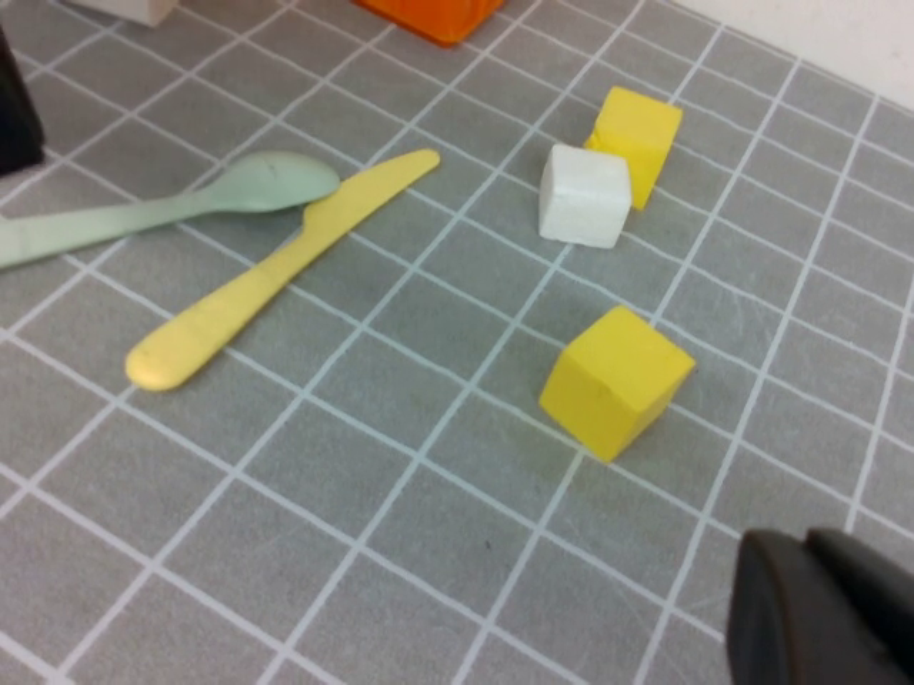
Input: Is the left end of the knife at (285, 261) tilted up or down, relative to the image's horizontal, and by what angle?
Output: 40 degrees down
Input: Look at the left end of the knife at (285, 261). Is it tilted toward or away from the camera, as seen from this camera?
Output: toward
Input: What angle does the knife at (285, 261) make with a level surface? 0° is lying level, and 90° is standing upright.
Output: 3 degrees
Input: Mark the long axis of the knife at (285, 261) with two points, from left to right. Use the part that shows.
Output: (136, 385) and (428, 141)
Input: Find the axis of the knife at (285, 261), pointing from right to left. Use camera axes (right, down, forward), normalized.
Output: (-0.50, 0.58, -0.64)
